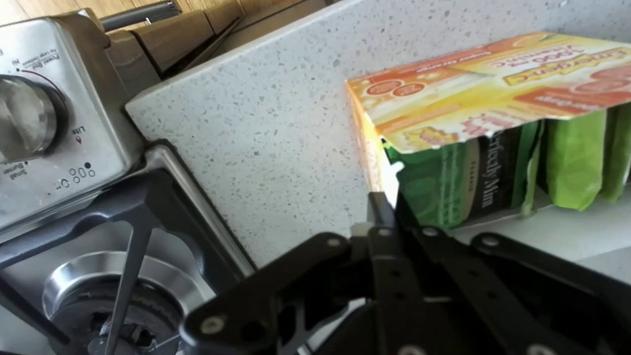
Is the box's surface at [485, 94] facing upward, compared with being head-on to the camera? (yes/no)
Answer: yes
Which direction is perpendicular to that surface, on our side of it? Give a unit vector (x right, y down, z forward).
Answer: [-0.24, -0.86, -0.45]
